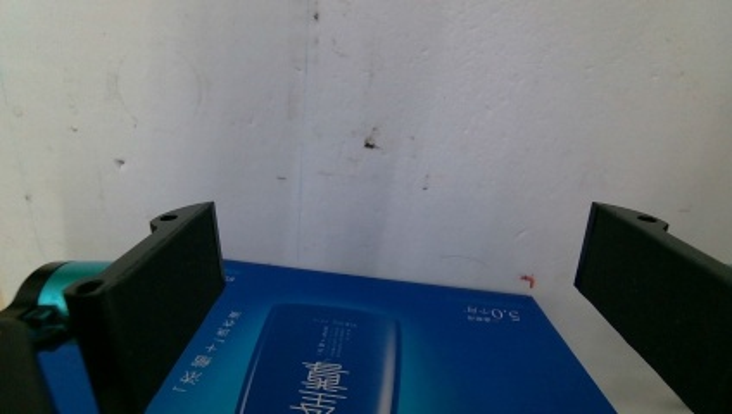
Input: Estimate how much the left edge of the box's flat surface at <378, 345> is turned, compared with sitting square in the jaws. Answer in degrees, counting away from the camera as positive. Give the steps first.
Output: Normal (right, down, forward): x=0.12, y=-0.95, z=-0.28
Line between the fingertips: x=1.00, y=0.00, z=0.00
Result: -7
